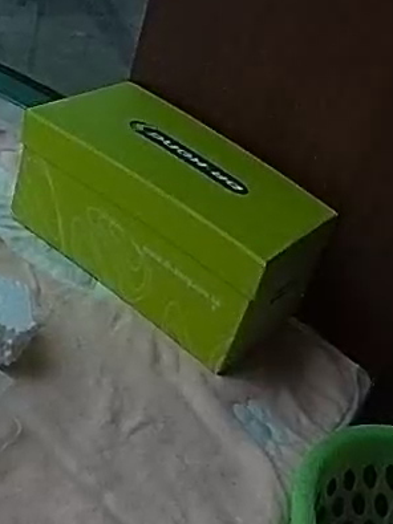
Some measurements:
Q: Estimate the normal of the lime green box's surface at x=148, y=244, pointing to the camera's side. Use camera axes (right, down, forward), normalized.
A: [-0.51, 0.27, -0.82]
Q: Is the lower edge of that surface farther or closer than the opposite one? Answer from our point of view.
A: Farther.
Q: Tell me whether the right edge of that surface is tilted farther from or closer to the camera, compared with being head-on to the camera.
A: Closer to the camera.
